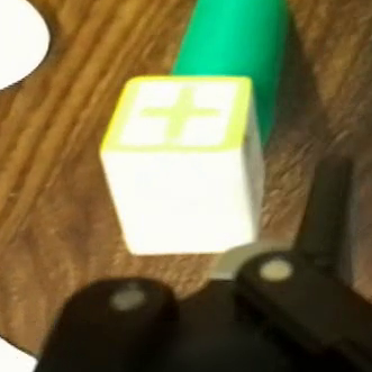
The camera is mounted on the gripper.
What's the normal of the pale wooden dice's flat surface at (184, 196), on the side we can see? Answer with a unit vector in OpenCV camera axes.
[-0.16, 0.64, -0.75]
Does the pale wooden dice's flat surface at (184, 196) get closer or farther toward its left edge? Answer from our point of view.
farther
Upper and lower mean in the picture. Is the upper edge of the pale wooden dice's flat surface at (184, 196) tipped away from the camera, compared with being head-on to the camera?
no
